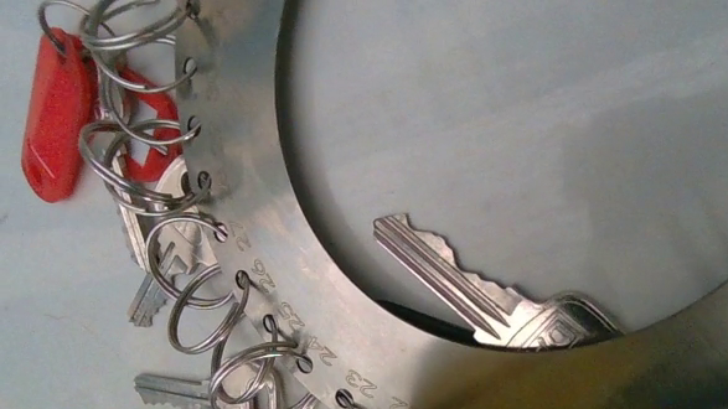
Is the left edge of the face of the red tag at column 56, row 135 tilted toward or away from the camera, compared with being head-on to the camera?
away
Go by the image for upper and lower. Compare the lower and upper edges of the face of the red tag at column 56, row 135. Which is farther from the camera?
lower
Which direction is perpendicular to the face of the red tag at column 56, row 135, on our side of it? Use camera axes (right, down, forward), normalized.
[-0.47, 0.19, -0.86]
